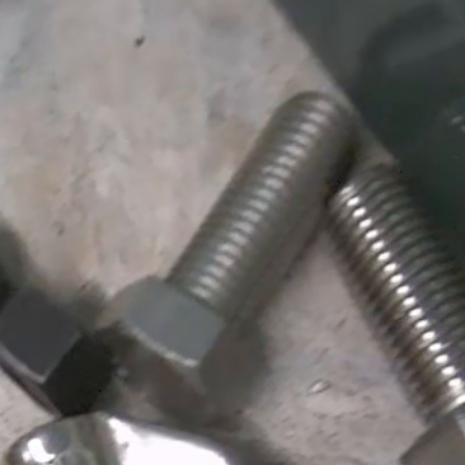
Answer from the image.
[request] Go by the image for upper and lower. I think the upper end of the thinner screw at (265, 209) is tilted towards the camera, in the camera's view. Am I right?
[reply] no
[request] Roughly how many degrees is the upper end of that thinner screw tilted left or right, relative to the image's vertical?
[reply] 32° right
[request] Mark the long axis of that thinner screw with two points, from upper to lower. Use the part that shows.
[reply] (335, 98) and (203, 309)
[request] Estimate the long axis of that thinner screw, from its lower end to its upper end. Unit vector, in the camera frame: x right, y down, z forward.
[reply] (0.51, -0.74, 0.43)
